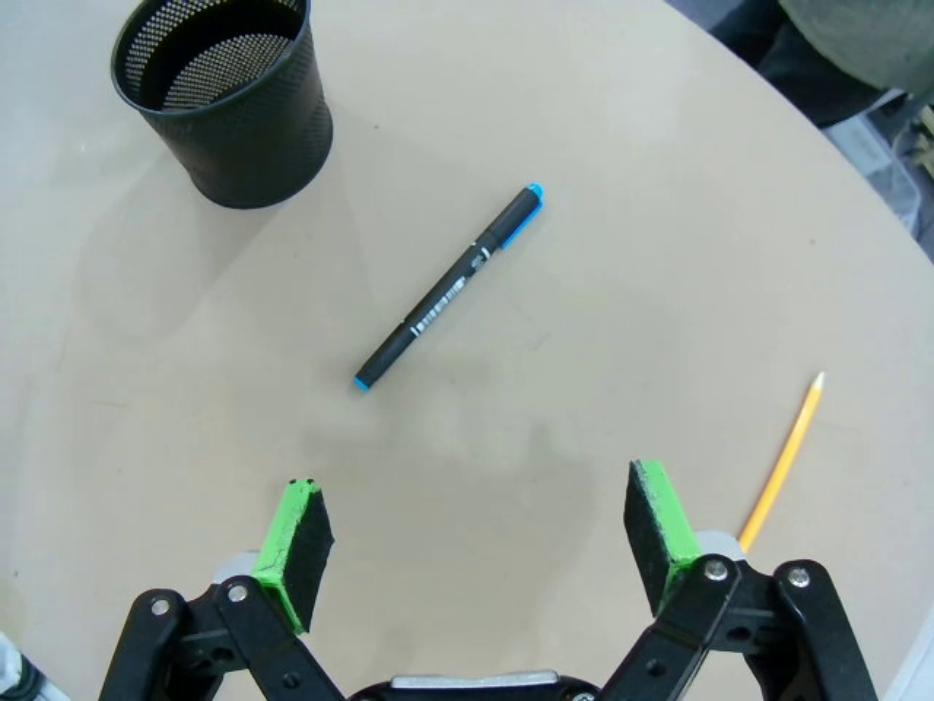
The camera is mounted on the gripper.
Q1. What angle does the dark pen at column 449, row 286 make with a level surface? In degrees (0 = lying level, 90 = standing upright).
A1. 1 deg.

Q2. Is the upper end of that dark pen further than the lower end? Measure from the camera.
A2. Yes.

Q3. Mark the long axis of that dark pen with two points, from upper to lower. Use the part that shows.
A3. column 543, row 188 and column 357, row 385

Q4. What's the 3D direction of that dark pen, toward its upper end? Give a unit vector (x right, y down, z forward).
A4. x=0.66, y=-0.73, z=0.19

